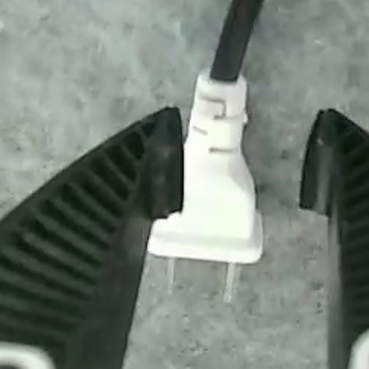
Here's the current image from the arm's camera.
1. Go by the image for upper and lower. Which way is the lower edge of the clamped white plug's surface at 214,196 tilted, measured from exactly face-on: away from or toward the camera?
Away
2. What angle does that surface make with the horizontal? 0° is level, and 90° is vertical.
10°
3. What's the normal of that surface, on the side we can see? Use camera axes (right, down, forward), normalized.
(-0.03, 0.47, -0.88)
